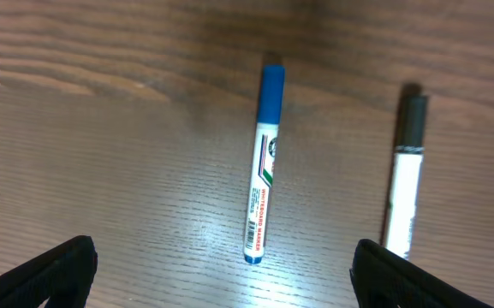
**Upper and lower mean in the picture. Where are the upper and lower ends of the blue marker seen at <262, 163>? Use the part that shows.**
<274, 65> and <250, 263>

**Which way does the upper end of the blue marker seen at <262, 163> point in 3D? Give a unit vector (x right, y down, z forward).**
(0.11, -0.99, -0.10)

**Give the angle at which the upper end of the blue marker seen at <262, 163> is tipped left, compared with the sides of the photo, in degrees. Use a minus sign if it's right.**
-7

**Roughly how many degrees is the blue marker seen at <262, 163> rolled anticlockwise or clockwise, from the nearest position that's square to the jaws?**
clockwise by 6°

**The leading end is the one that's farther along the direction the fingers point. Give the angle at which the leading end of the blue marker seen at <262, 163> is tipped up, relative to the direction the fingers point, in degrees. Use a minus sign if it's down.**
70

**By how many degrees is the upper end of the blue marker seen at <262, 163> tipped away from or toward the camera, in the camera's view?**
toward by 8°

